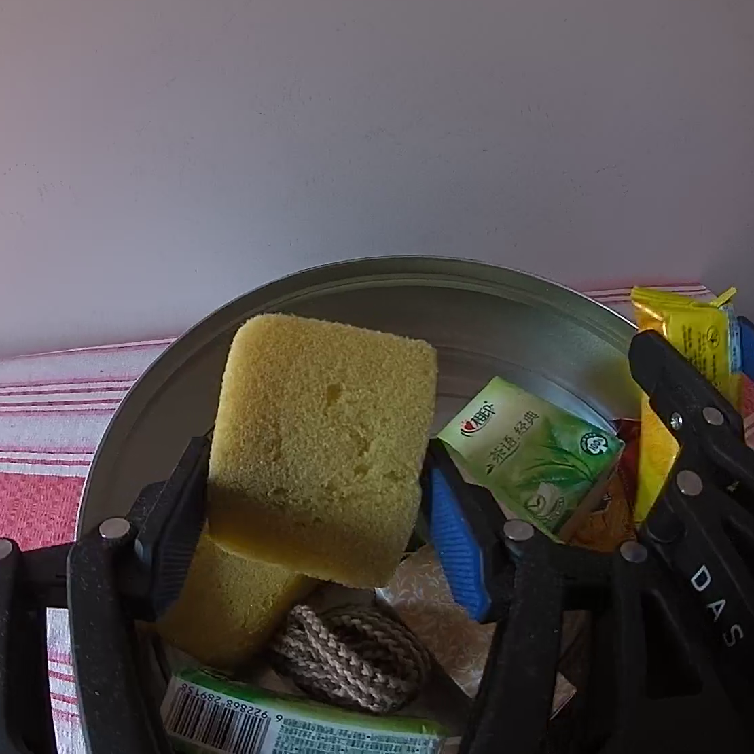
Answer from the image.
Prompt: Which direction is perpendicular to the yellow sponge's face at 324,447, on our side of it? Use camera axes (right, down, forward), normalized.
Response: (0.17, -0.09, -0.98)

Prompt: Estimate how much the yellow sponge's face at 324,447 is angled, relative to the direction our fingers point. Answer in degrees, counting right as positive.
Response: 0

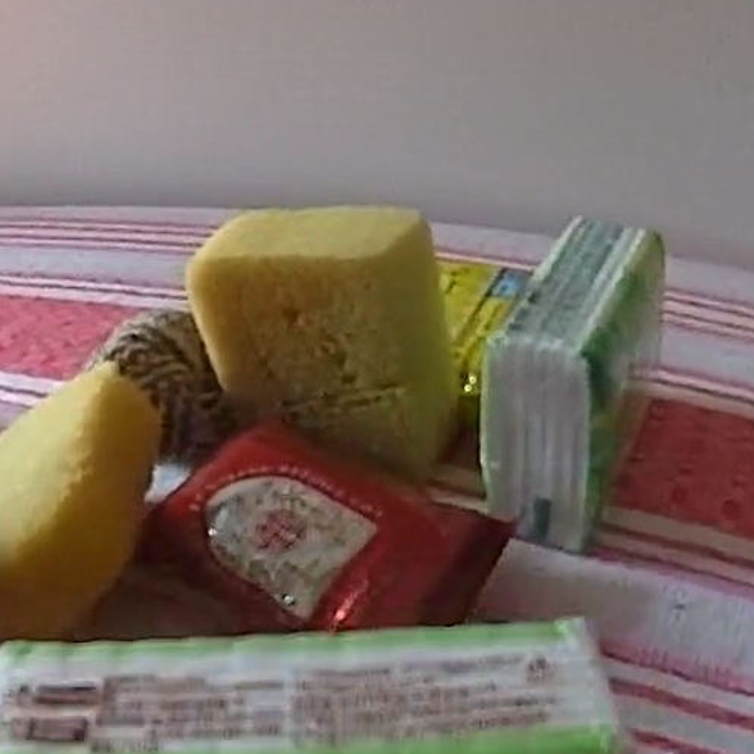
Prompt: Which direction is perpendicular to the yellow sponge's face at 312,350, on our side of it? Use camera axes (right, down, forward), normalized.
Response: (-0.35, 0.57, -0.74)

